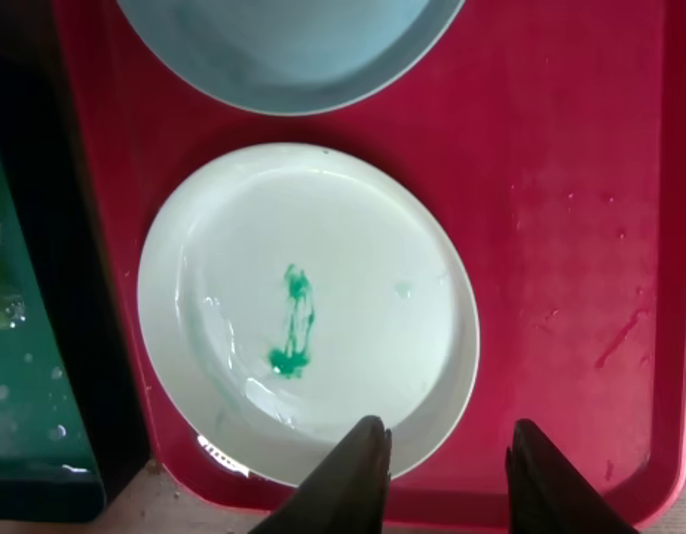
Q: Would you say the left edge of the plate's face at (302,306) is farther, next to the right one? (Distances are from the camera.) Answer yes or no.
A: yes
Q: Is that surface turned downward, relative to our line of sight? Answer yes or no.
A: yes
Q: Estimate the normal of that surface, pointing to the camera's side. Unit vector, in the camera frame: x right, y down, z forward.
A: (-0.36, 0.23, -0.90)
